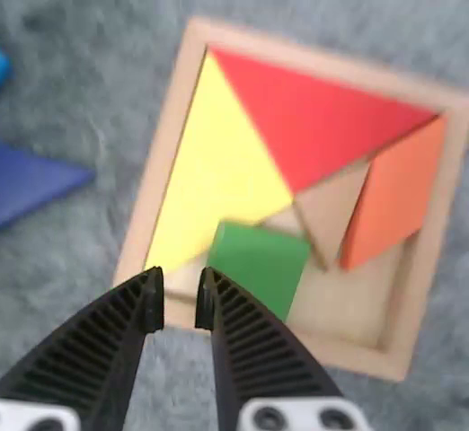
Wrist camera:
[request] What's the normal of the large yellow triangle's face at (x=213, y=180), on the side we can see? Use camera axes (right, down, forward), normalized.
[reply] x=0.13, y=-0.06, z=-0.99
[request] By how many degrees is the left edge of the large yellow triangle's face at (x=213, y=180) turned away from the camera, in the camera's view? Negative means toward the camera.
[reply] -5
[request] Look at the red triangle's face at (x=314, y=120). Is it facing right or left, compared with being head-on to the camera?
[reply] right
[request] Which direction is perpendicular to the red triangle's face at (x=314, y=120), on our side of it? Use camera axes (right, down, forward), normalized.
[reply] x=0.14, y=-0.02, z=-0.99
